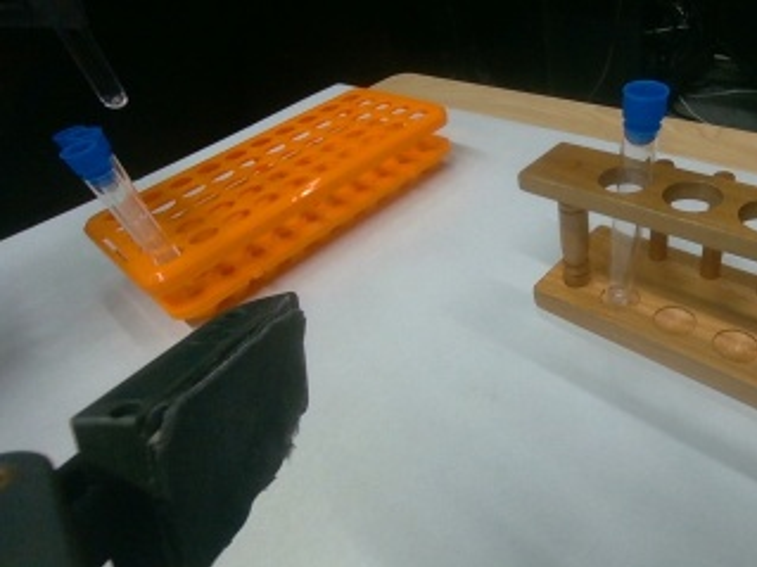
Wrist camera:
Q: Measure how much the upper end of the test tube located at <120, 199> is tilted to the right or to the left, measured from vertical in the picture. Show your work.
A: Ends: upper <68, 128>; lower <166, 262>
Result: 36° left
